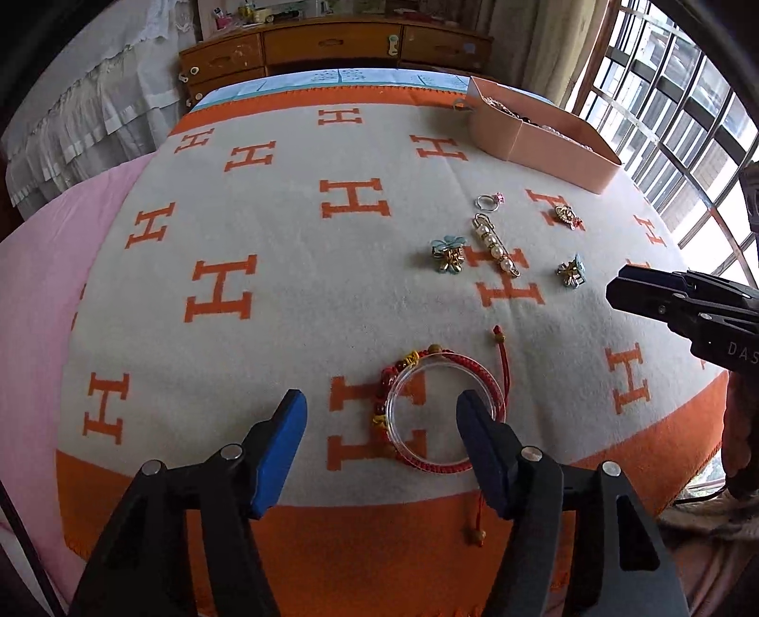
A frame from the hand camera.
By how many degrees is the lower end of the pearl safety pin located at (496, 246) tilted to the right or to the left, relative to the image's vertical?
33° to the right.

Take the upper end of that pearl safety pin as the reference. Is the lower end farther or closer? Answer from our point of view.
Closer.

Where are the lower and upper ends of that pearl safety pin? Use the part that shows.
(515, 278) and (475, 215)

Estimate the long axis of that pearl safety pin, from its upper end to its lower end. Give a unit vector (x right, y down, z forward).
x=0.29, y=0.84, z=-0.46

